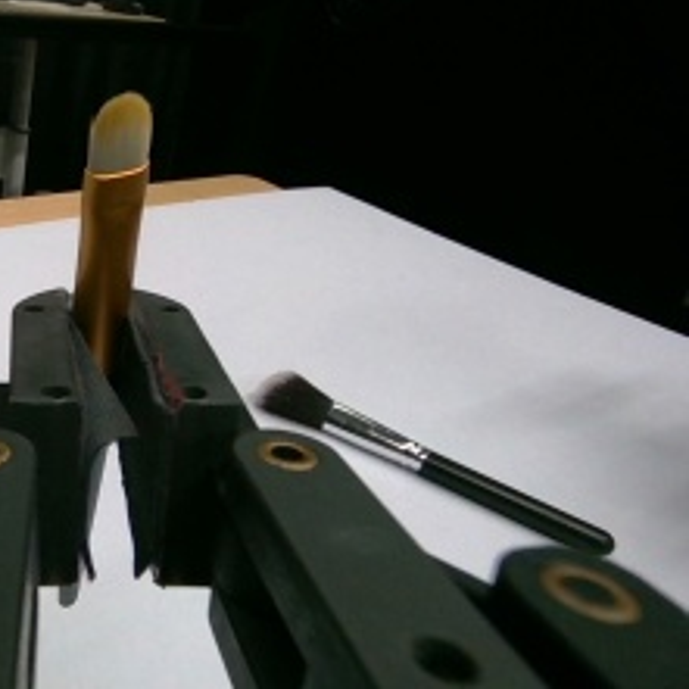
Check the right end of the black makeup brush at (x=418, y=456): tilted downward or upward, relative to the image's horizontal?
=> Downward.
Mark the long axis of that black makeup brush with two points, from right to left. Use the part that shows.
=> (x=611, y=552) and (x=269, y=382)
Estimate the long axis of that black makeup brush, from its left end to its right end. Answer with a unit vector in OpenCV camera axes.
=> x=0.90, y=0.43, z=-0.08
